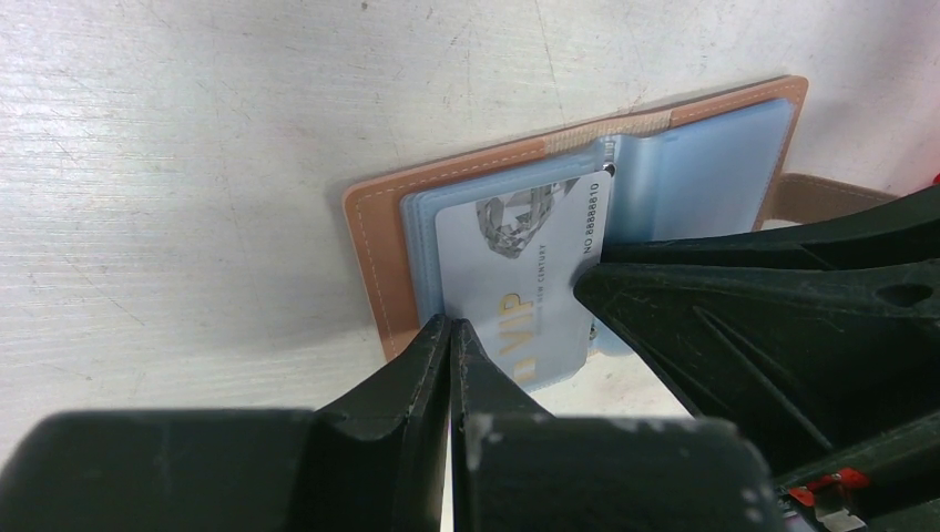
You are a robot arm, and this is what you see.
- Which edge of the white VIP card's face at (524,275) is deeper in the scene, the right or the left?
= Right.
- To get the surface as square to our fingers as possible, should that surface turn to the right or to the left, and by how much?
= Turn it left by 23 degrees.
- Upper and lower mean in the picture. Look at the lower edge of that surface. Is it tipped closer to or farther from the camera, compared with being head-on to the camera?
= Farther.
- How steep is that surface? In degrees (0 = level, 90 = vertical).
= 1 degree.
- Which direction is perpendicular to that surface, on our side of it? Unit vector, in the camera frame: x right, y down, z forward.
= [0.37, 0.52, -0.77]
